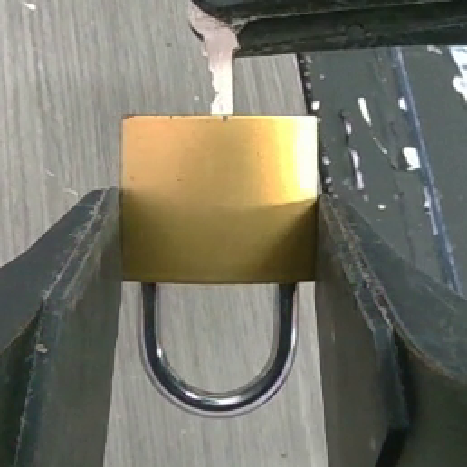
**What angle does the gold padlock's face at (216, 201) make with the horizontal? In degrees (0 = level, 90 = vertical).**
40°

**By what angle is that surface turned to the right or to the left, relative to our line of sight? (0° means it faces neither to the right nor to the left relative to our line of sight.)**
0°

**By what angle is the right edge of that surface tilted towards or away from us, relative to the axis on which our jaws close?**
0°

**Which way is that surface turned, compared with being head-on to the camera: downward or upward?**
Down

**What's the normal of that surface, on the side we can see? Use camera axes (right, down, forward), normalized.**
[0.02, 0.20, -0.98]

